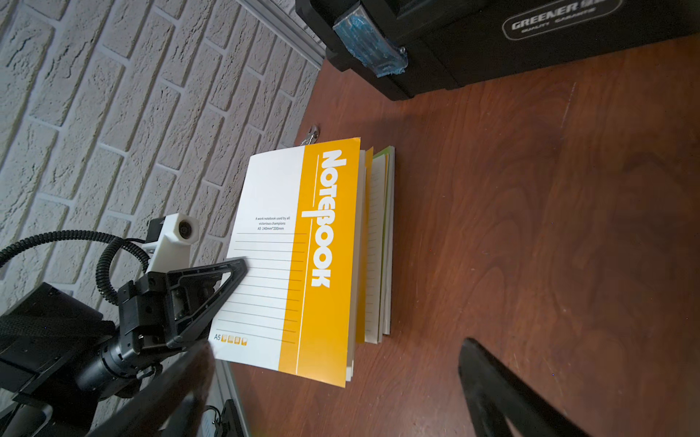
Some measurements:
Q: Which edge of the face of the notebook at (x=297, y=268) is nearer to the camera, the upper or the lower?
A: The lower edge.
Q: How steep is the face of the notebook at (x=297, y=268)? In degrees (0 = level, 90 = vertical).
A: 27 degrees.
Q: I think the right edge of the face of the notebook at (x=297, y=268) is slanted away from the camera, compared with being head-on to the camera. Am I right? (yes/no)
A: No.
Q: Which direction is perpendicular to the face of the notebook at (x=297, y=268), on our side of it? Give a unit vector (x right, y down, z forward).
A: [-0.35, -0.29, -0.89]
